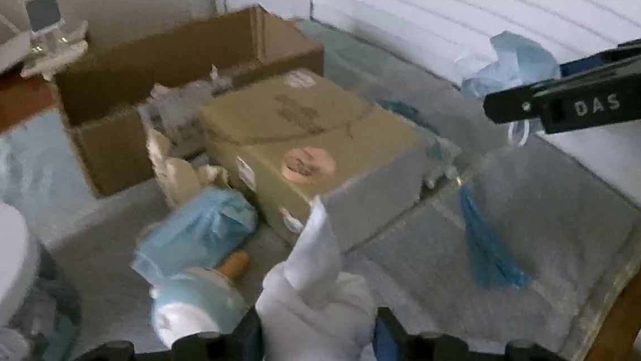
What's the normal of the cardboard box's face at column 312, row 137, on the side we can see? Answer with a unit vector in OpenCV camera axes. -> x=0.00, y=-0.74, z=-0.67
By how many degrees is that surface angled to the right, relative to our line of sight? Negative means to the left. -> -1
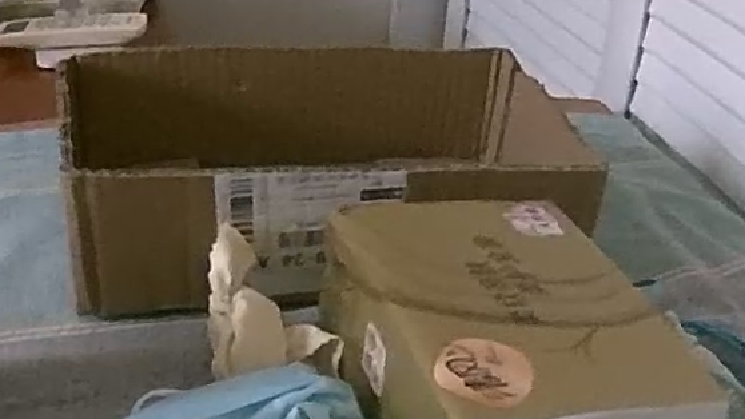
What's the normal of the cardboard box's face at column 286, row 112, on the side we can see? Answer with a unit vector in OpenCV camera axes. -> x=0.23, y=0.37, z=-0.90
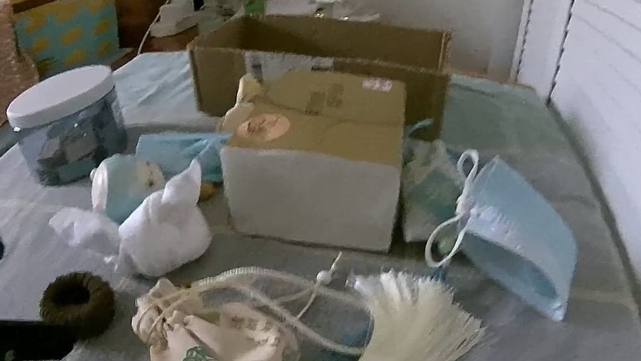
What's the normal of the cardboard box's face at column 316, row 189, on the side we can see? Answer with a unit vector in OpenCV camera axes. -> x=-0.18, y=0.49, z=-0.85
